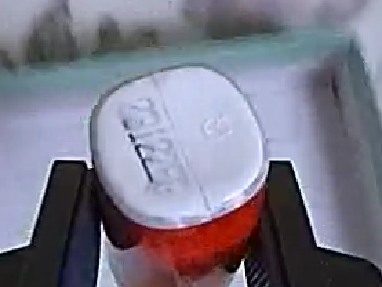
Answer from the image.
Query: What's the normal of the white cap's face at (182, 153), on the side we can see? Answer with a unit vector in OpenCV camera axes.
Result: [0.08, -0.49, -0.87]
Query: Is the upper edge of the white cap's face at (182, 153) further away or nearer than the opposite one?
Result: further away
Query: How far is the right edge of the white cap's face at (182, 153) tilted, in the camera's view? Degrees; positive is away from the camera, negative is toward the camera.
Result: 5
